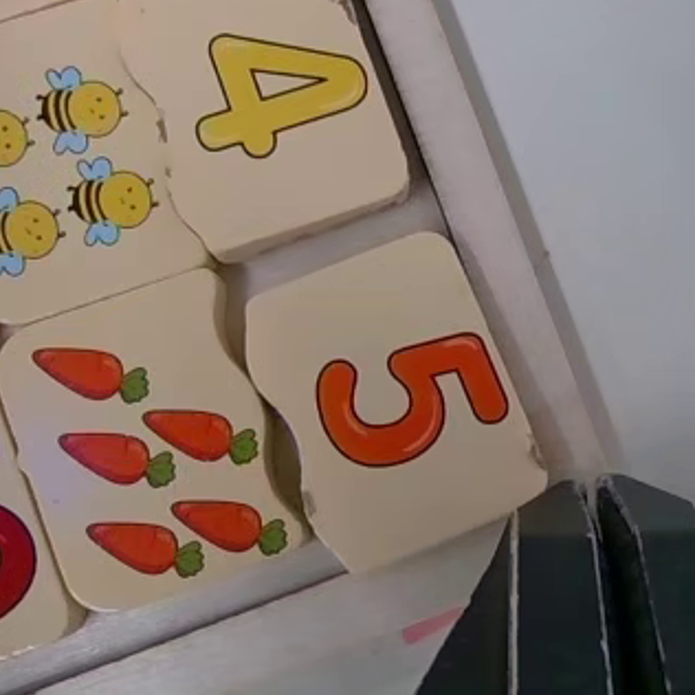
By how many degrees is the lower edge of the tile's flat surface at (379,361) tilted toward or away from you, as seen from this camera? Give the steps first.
Normal (right, down, forward): x=-0.10, y=-0.16, z=-0.98
Result: 8 degrees toward

